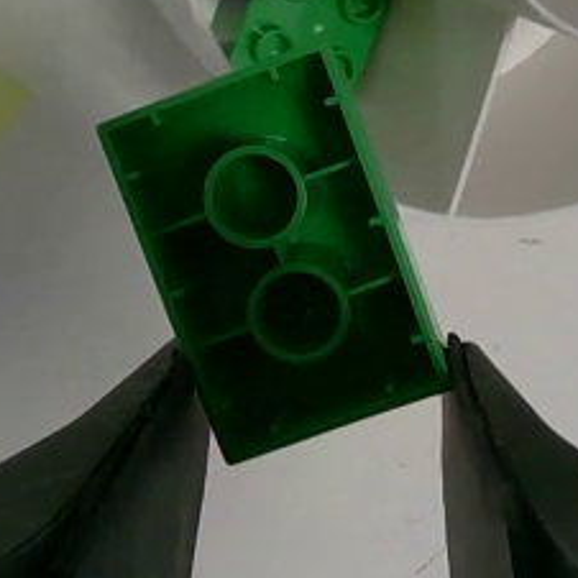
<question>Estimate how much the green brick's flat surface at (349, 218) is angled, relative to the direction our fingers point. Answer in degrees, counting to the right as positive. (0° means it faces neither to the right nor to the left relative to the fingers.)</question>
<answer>1</answer>
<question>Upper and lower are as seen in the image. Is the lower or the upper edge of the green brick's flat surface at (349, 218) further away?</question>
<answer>lower</answer>
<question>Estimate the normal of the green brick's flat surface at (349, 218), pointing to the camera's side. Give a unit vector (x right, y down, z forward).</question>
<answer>x=-0.07, y=0.23, z=-0.97</answer>
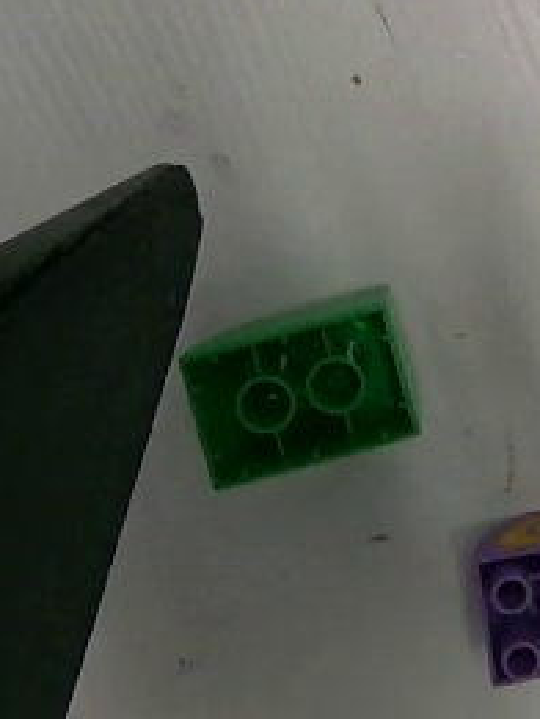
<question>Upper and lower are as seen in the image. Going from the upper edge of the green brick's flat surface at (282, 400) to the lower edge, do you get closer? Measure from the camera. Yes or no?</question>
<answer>no</answer>
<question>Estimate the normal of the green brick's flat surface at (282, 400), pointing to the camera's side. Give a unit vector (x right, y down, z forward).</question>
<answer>x=-0.06, y=0.25, z=-0.97</answer>
